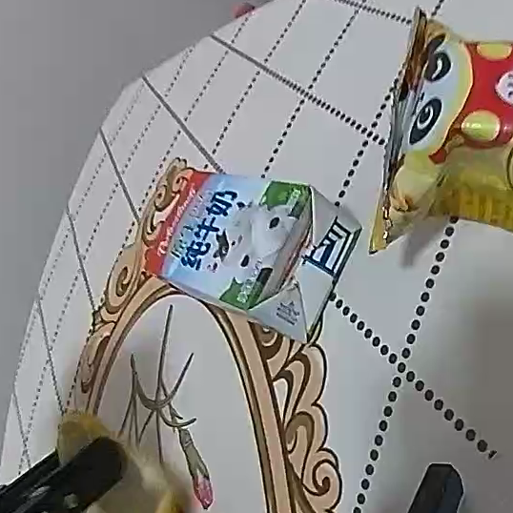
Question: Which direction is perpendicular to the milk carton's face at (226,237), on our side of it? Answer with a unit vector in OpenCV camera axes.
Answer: (-0.69, -0.44, -0.57)

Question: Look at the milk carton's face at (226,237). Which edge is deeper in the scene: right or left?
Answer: Left.

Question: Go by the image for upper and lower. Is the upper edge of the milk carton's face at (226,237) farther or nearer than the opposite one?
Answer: Farther.

